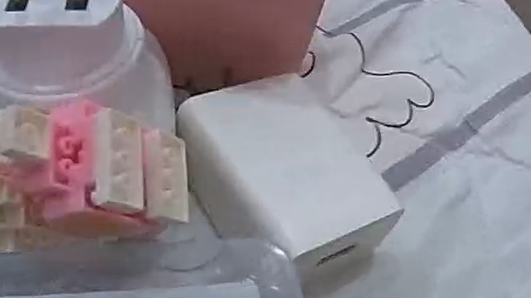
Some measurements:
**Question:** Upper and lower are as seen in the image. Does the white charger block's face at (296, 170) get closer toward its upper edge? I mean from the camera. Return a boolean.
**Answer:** False

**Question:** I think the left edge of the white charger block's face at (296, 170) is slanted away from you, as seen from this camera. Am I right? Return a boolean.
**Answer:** False

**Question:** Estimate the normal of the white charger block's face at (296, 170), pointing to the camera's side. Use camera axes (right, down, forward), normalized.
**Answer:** x=0.26, y=-0.64, z=-0.73

